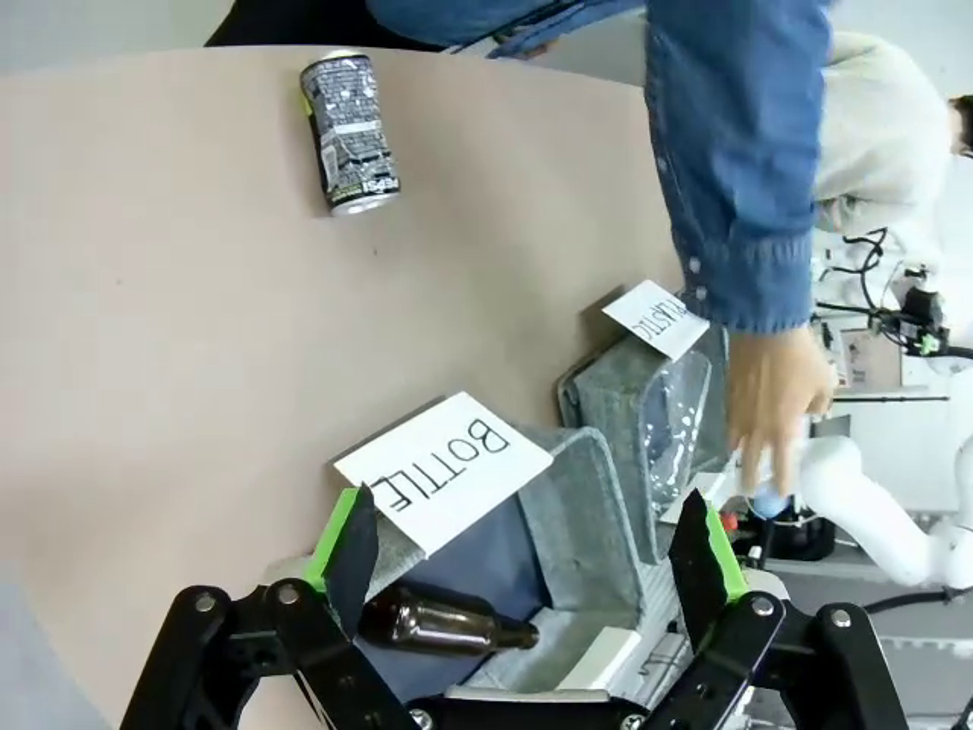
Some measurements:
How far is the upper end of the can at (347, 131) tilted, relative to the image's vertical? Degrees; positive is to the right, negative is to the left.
-14

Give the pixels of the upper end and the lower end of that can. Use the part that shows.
(329, 53) and (367, 210)

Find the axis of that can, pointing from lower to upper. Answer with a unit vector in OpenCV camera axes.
[-0.24, -0.94, -0.24]

